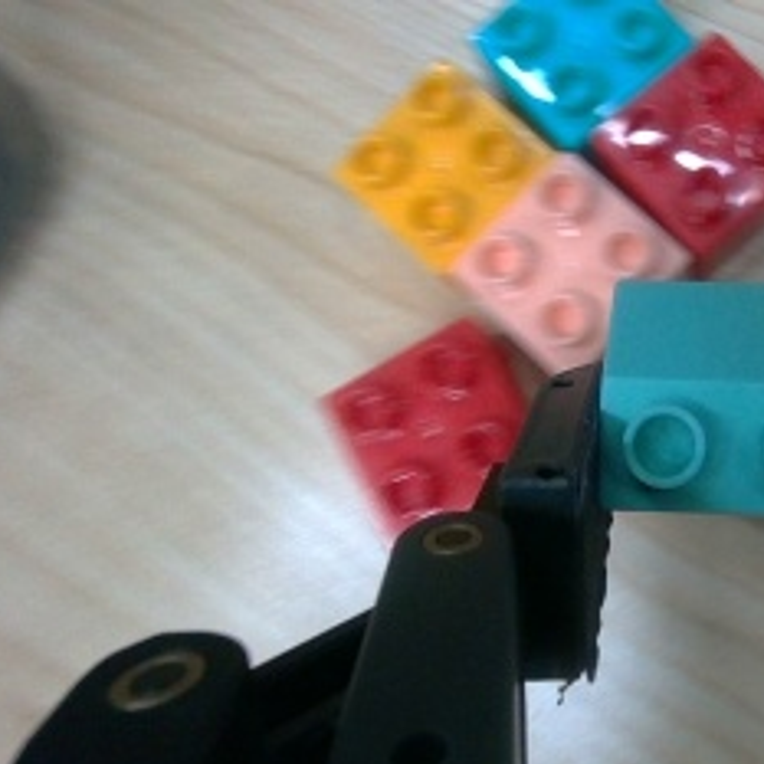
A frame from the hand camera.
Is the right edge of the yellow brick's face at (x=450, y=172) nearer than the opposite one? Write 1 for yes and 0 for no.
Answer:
1
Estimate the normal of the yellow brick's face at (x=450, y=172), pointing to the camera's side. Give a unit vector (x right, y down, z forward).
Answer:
[-0.41, -0.13, -0.90]
